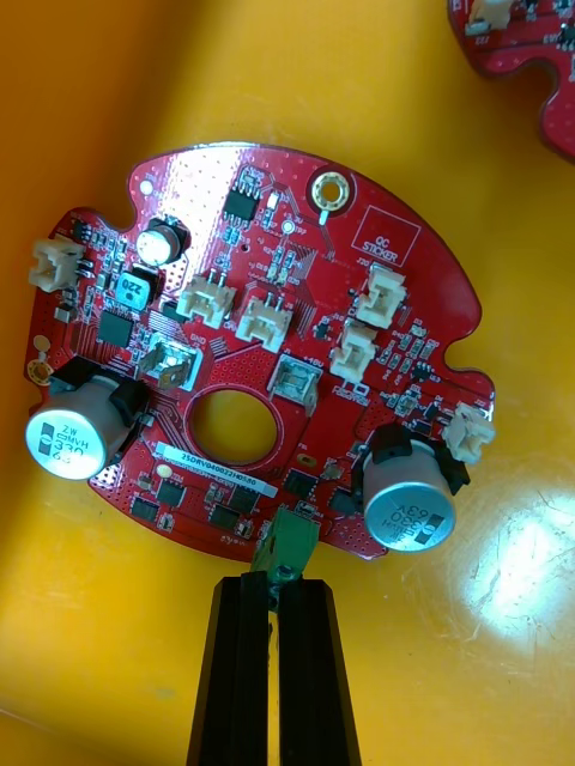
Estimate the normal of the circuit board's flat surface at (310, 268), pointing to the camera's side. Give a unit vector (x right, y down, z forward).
[-0.08, 0.38, -0.92]
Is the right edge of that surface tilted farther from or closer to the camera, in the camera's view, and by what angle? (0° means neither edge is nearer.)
Closer to the camera by 2 deg.
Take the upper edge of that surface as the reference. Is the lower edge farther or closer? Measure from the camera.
Farther.
